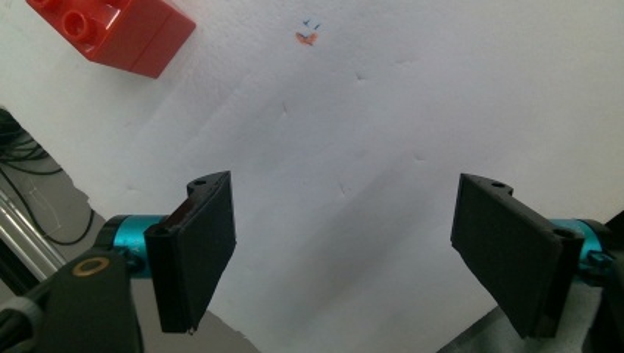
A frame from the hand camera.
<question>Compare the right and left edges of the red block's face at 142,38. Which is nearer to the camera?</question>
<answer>left</answer>
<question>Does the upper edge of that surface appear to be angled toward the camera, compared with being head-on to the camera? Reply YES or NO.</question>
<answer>YES</answer>
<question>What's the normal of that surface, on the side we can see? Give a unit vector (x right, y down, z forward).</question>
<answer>(0.74, 0.68, -0.03)</answer>
